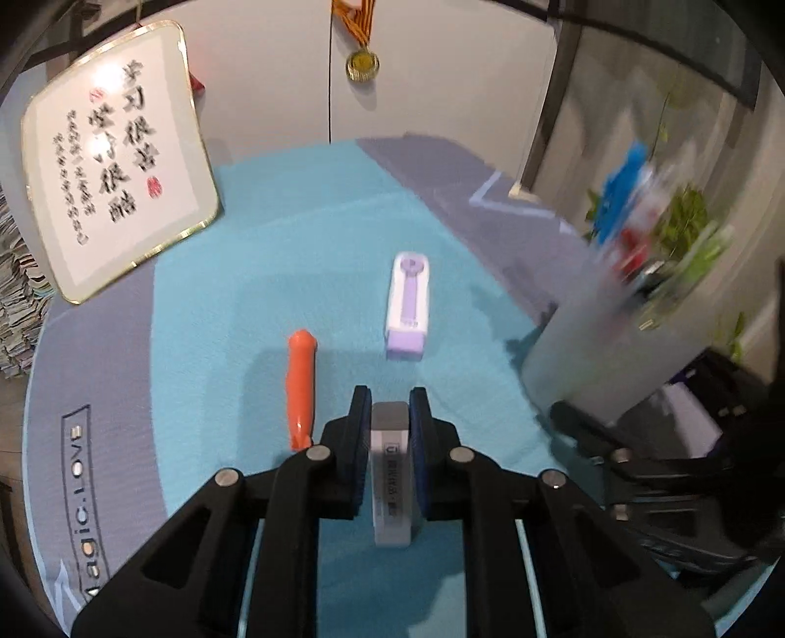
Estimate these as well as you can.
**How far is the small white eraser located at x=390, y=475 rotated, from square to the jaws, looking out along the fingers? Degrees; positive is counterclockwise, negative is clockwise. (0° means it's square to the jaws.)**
1

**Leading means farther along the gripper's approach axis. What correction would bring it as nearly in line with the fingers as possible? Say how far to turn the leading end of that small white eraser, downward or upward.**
Turn it 57° downward.

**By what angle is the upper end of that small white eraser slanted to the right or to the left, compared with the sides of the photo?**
1° to the left.

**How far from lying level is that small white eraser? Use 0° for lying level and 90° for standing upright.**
20°.

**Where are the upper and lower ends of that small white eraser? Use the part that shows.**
x=389, y=402 and x=391, y=546

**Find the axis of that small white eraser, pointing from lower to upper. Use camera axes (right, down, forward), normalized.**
[-0.01, -0.95, 0.31]

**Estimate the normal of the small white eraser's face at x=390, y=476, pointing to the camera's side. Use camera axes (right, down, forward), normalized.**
[-0.05, -0.30, -0.95]

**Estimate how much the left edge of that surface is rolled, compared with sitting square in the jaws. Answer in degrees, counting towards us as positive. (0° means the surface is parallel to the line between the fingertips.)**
-3

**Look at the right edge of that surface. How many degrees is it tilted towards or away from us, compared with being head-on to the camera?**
3° towards us.

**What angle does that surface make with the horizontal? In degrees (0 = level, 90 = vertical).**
22°.

